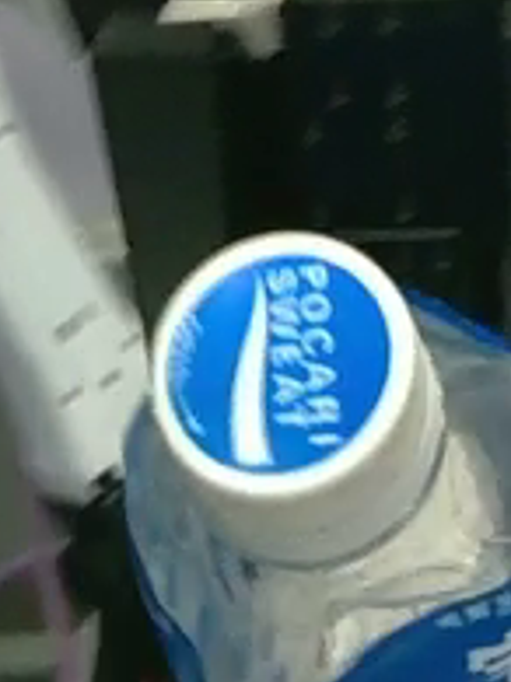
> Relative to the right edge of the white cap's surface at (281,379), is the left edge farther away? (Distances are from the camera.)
yes
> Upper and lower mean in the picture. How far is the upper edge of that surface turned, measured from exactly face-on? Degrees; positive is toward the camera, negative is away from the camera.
-15
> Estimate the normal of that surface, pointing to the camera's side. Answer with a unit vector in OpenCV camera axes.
(-0.20, -0.29, -0.94)
